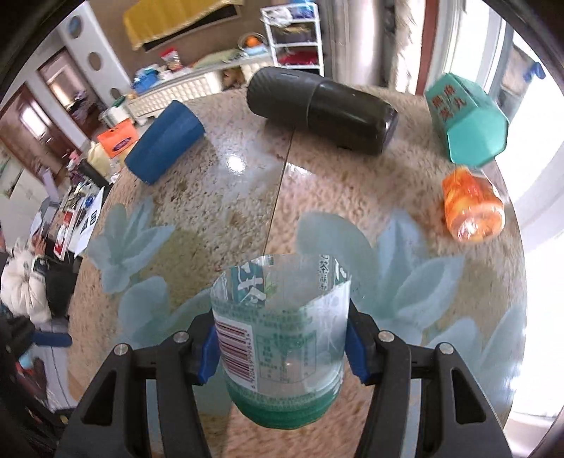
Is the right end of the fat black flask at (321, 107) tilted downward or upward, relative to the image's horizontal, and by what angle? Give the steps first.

Ends: right (391, 139); left (246, 85)
Result: 20 degrees downward

